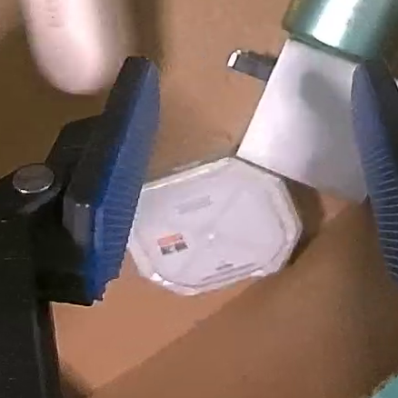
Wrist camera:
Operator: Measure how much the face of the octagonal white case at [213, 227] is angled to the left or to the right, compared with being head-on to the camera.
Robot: 9 deg left
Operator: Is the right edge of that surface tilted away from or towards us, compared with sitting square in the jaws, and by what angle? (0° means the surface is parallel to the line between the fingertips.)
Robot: 4 deg towards
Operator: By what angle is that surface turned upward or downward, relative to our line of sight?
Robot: 23 deg down
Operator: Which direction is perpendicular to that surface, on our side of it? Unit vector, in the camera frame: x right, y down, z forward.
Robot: (-0.17, 0.34, -0.93)
